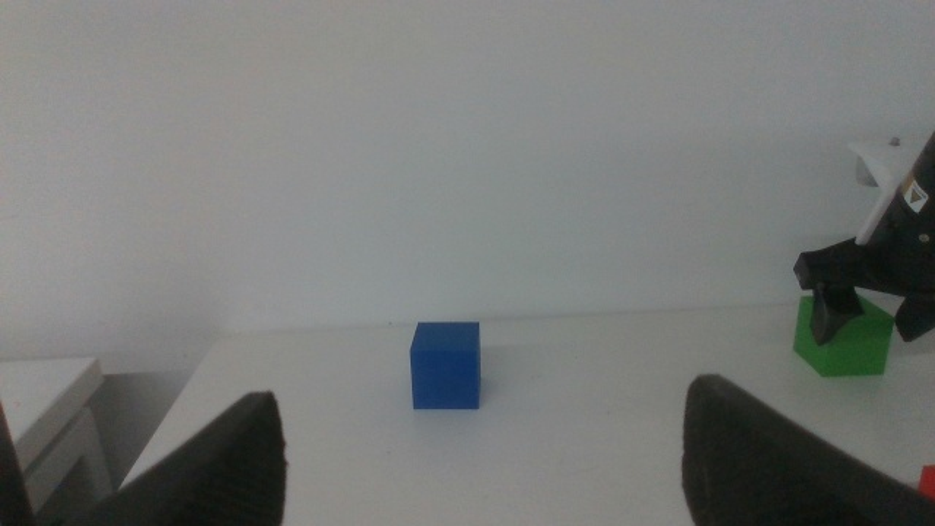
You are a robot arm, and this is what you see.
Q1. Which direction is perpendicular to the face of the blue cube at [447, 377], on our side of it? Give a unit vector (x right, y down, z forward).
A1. x=-0.04, y=0.42, z=-0.91

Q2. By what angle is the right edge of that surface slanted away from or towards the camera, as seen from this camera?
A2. Towards by 4°.

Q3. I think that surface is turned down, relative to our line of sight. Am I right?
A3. Yes.

